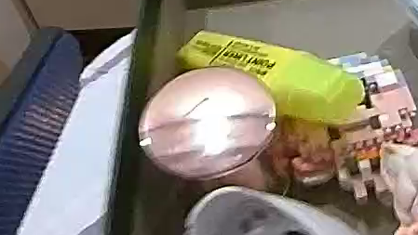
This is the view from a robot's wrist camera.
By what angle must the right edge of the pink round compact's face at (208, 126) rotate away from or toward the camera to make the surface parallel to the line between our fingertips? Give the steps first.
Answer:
Normal (right, down, forward): (-0.21, -0.54, -0.81)
Line between the fingertips: (1.00, 0.02, -0.06)
Result: turn it away from the camera by 10 deg
